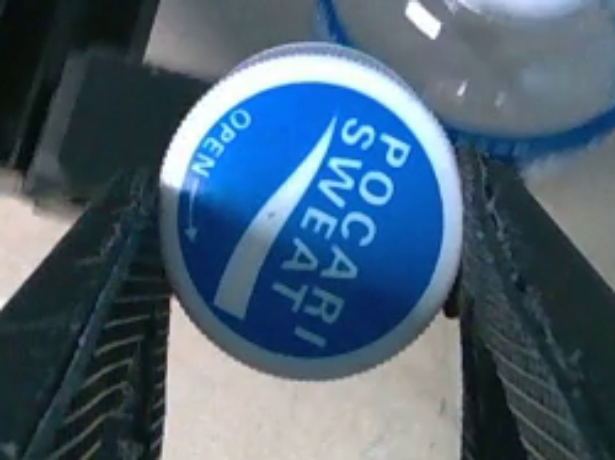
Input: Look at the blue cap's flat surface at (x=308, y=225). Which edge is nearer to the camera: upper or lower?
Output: Upper
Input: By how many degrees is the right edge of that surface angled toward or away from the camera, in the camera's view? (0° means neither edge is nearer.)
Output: 0 deg
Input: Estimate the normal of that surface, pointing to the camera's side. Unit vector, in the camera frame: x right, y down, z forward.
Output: x=-0.01, y=0.18, z=-0.98
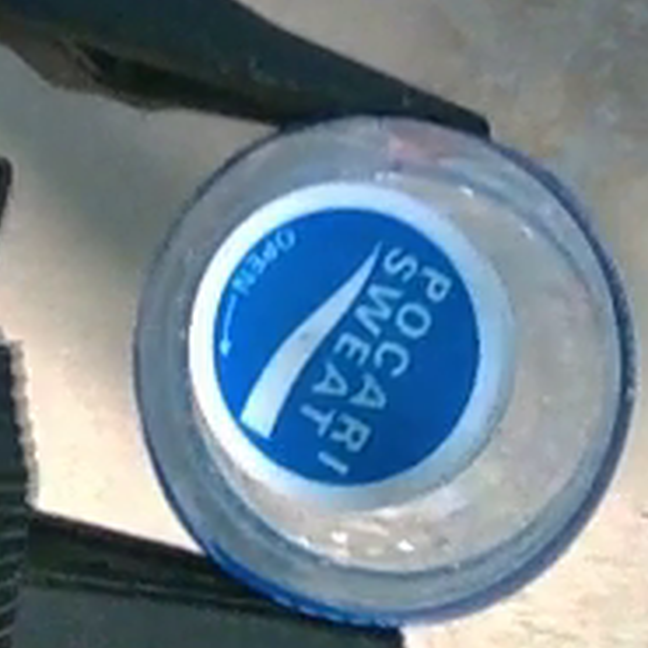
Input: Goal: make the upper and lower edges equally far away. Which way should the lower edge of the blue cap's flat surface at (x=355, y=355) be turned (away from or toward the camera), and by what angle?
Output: Turn it toward the camera by 2 deg
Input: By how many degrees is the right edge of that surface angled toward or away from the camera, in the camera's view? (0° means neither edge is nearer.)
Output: Toward by 4 deg
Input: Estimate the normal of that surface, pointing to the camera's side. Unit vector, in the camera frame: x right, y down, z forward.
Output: x=-0.10, y=0.01, z=-1.00
